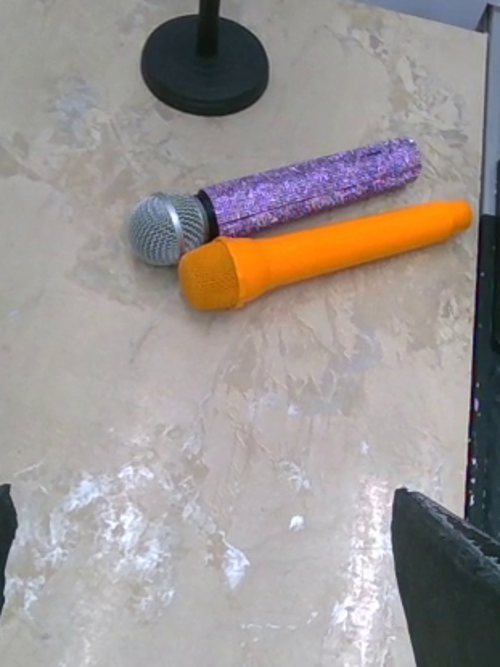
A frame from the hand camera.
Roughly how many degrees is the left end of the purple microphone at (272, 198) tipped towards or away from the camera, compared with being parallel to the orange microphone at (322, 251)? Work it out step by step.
Ends: left (130, 238); right (420, 157)
Axis, right to left (right, down, forward): x=-0.87, y=0.31, z=-0.39
Other ends: left (181, 288); right (471, 212)
Other axis, right to left: x=-0.88, y=0.26, z=-0.40
Result: 0 degrees

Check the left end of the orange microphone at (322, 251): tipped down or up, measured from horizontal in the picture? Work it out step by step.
Ends: left (181, 288); right (471, 212)
Result: Down

